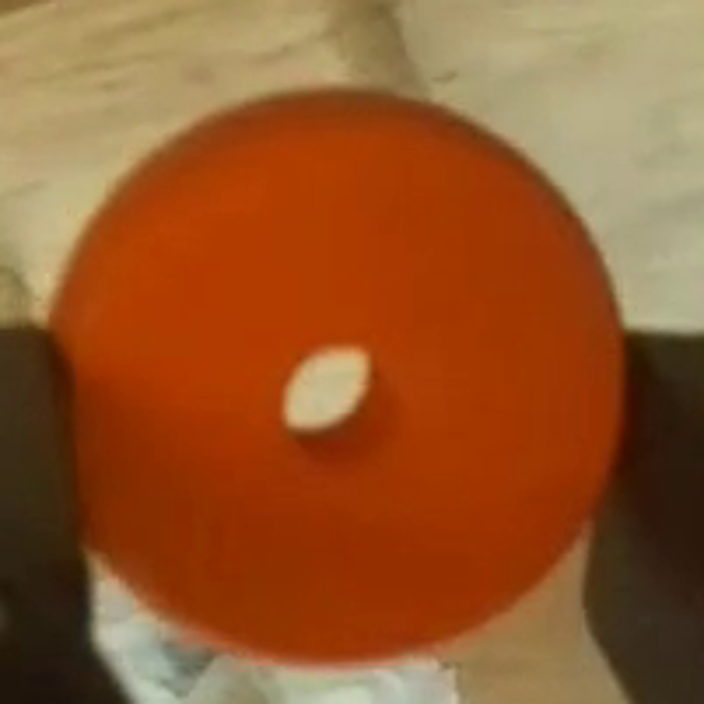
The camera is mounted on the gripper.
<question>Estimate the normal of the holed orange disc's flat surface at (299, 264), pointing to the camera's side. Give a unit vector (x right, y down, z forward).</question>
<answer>[0.09, 0.07, -0.99]</answer>
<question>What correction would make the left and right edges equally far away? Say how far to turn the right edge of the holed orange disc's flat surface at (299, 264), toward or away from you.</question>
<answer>Turn it 4 deg toward me.</answer>
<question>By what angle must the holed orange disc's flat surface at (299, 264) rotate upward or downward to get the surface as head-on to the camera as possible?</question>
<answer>Turn it 2 deg up.</answer>
